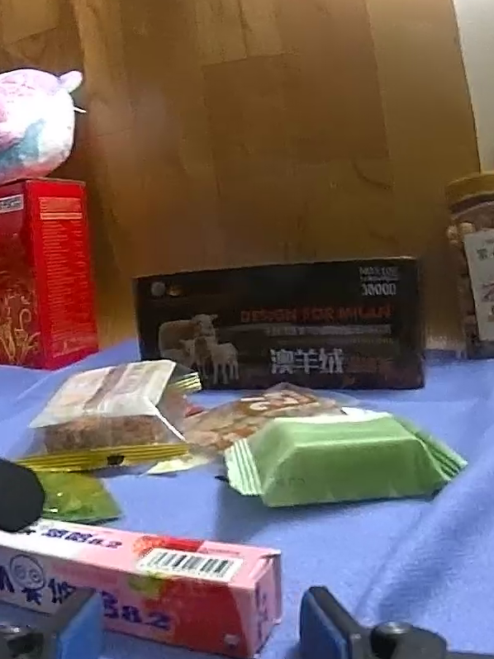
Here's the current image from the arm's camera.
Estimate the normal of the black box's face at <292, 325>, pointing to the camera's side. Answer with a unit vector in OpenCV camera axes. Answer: (-0.31, 0.11, -0.94)
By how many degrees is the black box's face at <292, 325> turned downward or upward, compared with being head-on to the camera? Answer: downward by 6°
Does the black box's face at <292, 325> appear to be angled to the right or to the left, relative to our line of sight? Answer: to the left
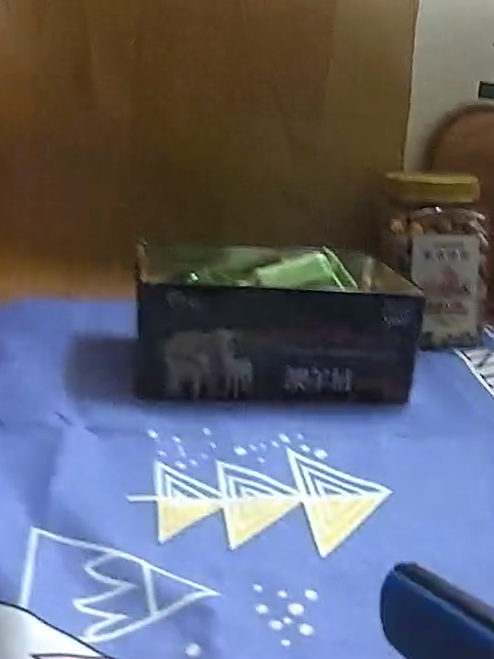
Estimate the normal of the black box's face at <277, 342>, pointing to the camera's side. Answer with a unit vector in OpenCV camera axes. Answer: (0.18, 0.33, -0.93)
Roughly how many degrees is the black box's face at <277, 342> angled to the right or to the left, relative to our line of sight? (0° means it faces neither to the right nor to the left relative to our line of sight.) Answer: to the right by 13°
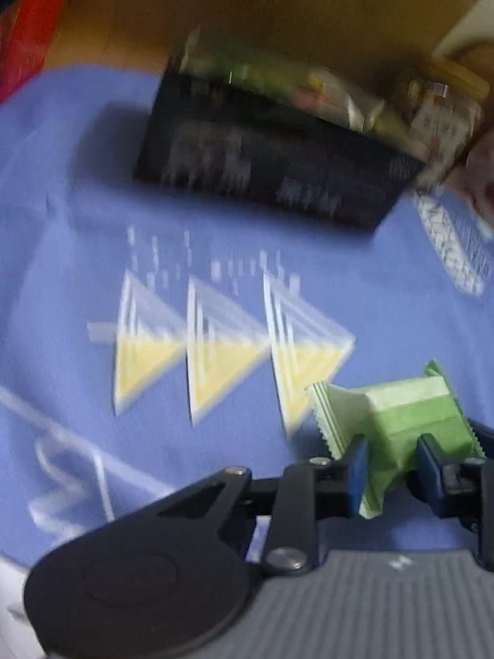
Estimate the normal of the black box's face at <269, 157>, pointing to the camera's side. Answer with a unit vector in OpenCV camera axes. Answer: (0.14, 0.79, -0.60)
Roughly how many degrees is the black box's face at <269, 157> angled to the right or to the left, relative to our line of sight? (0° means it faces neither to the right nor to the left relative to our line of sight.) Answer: to the right by 8°
